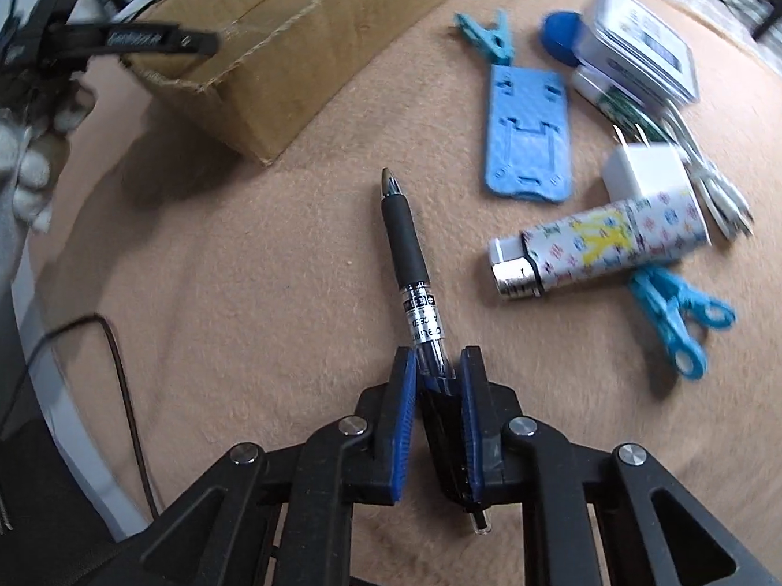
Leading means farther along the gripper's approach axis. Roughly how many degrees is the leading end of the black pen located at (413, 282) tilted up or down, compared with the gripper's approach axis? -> 58° up
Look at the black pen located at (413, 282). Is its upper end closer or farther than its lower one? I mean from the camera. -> Farther
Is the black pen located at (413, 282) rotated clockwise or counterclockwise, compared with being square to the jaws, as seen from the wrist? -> Counterclockwise
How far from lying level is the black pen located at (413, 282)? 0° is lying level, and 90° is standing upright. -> 1°
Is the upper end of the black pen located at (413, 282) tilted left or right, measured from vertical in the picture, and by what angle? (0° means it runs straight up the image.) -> 14° left
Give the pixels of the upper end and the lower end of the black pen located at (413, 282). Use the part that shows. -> (386, 167) and (442, 395)
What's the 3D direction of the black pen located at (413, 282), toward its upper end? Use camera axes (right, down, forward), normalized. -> (-0.21, -0.95, 0.24)
